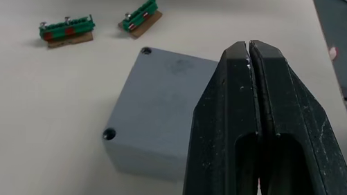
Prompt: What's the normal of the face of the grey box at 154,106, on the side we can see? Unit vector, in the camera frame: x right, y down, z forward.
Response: (0.01, -0.49, -0.87)

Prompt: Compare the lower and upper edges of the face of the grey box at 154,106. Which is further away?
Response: the upper edge

